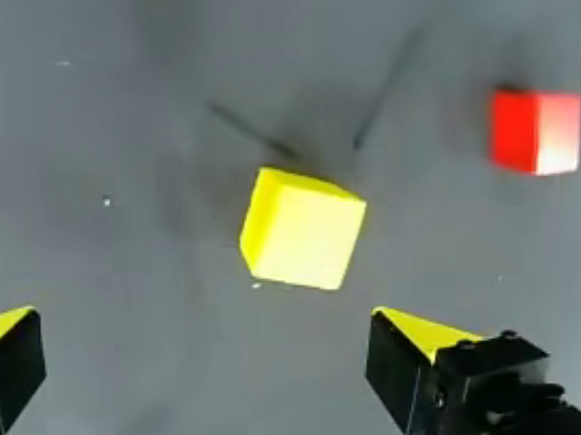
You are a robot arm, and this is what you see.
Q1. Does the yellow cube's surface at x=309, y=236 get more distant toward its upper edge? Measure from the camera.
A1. No

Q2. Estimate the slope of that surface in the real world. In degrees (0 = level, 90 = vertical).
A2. 2°

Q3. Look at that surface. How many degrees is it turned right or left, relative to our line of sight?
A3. 17° right

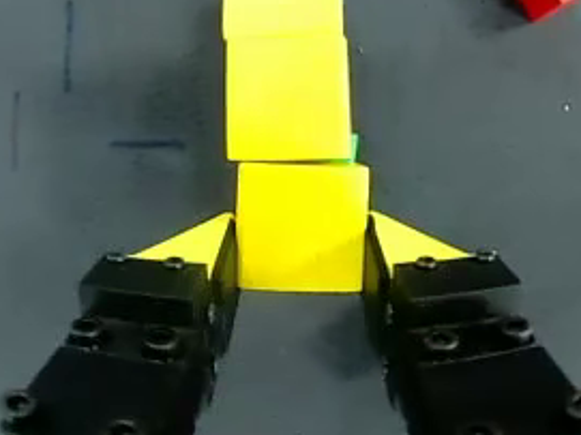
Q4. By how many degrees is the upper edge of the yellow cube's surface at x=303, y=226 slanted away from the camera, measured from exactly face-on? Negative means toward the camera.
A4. -6

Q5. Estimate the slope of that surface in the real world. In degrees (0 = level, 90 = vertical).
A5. 5°

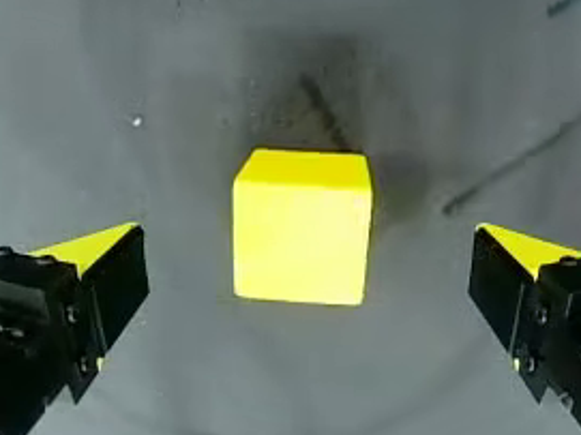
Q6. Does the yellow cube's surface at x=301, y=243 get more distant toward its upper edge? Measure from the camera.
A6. No

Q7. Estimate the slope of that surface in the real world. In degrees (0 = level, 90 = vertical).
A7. 4°

